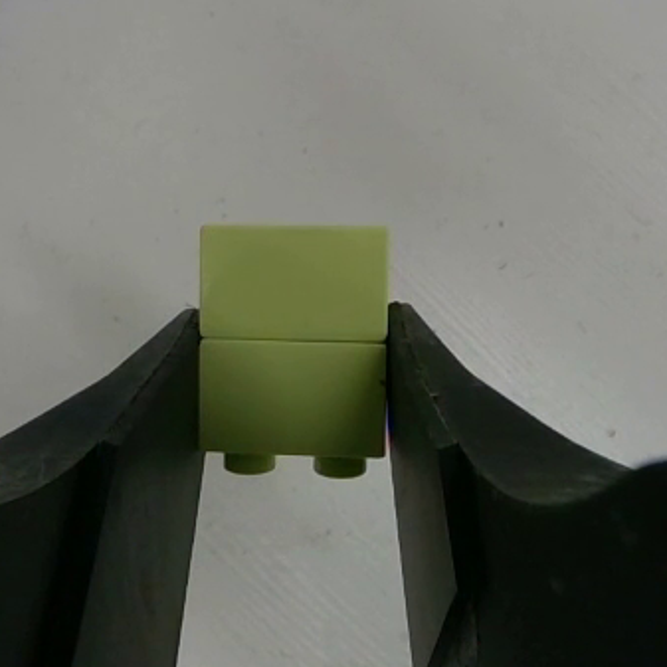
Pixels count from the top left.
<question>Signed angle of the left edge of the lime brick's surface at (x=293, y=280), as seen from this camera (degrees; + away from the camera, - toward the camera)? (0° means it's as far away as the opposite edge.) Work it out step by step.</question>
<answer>Normal (right, down, forward): (-0.04, 0.13, -0.99)
Result: 5</answer>
